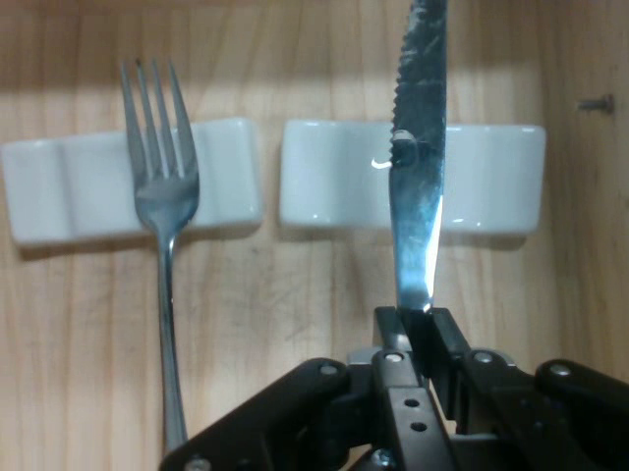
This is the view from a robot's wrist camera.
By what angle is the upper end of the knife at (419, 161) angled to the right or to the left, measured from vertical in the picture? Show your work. Ends: upper (425, 0); lower (414, 310)
Result: Right by 2°.
